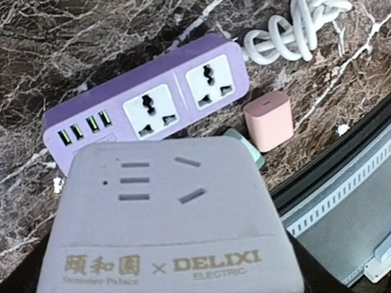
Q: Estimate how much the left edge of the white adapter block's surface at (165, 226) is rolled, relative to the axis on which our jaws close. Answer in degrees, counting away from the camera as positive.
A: -1
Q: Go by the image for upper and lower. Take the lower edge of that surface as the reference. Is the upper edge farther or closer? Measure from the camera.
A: Farther
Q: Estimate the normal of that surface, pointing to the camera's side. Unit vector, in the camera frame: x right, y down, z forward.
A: (0.04, -0.76, -0.64)
